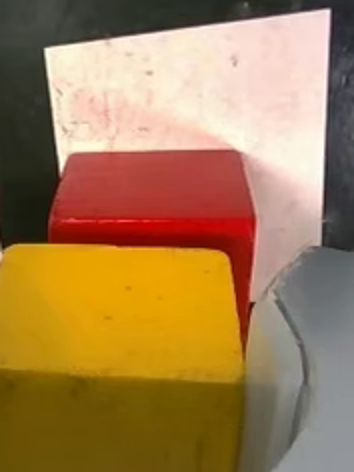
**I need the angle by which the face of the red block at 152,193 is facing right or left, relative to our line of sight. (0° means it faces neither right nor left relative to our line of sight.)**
0°

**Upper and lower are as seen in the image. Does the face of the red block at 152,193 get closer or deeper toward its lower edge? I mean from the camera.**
Closer

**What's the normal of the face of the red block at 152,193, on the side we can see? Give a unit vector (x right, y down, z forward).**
[0.02, -0.90, -0.43]

